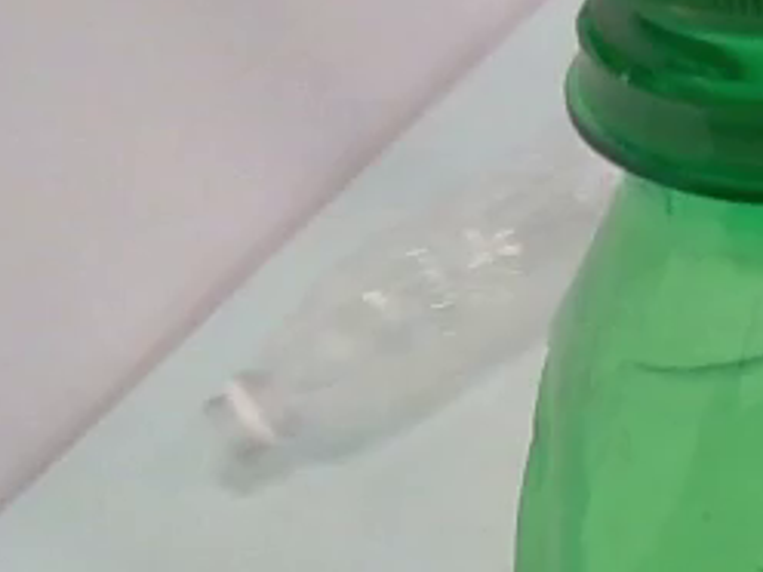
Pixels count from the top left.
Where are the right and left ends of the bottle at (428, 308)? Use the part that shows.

(609, 165) and (238, 460)

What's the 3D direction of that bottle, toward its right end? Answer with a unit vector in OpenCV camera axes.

[0.75, -0.64, -0.17]

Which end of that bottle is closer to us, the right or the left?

right

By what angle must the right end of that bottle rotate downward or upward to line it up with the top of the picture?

turn it down by 38 degrees

